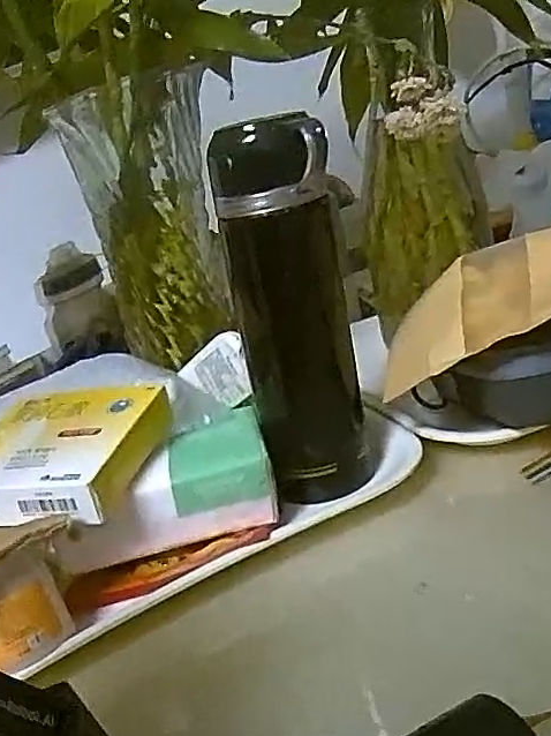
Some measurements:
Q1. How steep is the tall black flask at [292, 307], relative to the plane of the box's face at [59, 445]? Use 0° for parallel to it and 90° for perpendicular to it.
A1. 80 degrees.

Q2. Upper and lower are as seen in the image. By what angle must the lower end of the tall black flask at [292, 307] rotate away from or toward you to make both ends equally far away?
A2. Turn it 15 degrees toward me.

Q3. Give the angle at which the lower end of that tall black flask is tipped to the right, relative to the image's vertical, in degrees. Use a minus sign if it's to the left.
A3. 9

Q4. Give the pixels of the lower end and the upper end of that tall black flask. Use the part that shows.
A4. [325, 501] and [266, 116]

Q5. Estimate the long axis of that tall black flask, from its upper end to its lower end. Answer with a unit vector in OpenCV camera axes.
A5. (0.19, 0.93, 0.31)

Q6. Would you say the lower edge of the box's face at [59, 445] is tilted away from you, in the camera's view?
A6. No.

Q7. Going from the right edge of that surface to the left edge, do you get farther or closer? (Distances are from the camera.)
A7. Farther.

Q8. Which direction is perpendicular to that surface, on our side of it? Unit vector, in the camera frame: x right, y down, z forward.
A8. (-0.17, -0.87, -0.47)

